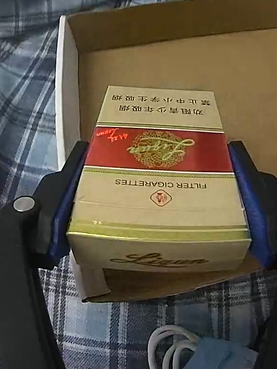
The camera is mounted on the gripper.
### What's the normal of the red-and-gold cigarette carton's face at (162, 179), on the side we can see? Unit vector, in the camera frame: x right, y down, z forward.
[0.03, -0.62, -0.78]

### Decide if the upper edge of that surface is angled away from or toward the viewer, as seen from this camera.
Away

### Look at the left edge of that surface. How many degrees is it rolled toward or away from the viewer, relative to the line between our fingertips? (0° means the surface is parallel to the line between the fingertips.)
4° toward

